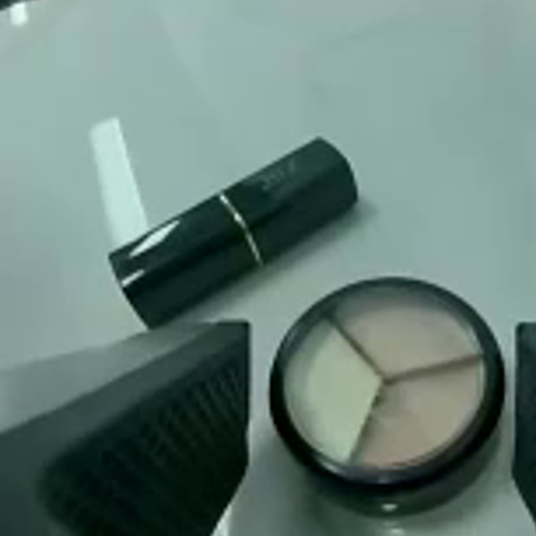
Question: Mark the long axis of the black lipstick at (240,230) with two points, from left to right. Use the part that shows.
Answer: (124,296) and (350,166)

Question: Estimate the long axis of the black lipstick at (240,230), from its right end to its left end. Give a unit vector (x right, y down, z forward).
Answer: [-0.85, 0.51, -0.07]

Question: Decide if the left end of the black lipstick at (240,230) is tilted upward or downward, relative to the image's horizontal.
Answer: Down

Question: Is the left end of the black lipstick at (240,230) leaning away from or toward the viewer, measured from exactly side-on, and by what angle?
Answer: 4 degrees toward

